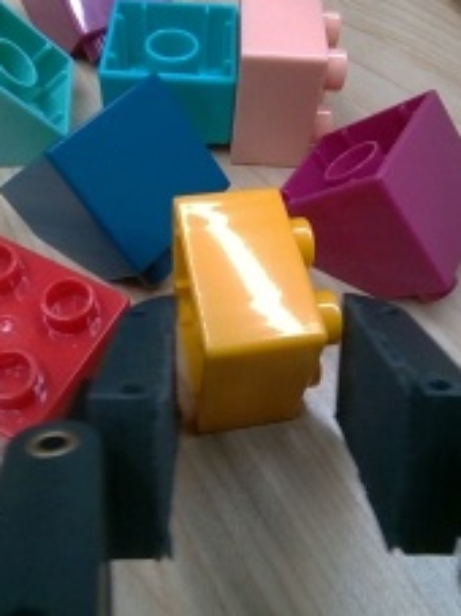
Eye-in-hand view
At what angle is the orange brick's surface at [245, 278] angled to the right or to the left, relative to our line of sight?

7 deg to the right.

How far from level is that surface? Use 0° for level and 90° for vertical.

4 deg.

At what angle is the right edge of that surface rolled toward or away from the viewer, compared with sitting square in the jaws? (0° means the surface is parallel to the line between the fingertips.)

3 deg away from the viewer.

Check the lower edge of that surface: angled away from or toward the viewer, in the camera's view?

Toward the viewer.

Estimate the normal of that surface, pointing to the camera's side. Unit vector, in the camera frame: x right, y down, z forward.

[0.09, -0.47, -0.88]

